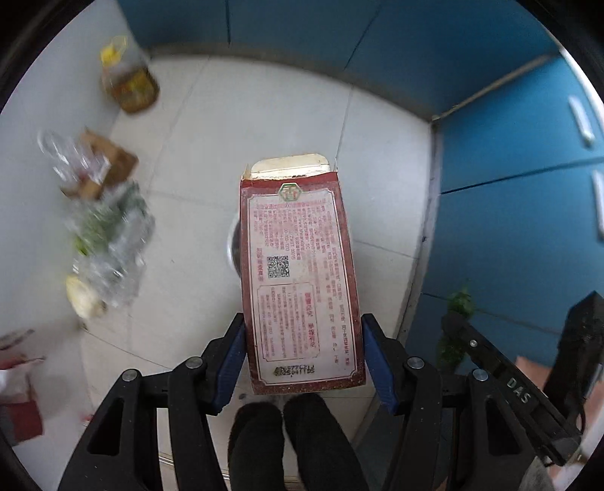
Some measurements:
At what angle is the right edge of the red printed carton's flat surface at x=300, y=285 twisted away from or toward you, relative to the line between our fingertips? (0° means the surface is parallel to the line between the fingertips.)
2° toward
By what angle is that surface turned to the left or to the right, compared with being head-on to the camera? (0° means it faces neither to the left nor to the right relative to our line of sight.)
1° left
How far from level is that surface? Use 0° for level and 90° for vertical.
19°
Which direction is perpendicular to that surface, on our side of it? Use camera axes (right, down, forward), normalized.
x=-0.01, y=-0.28, z=-0.96
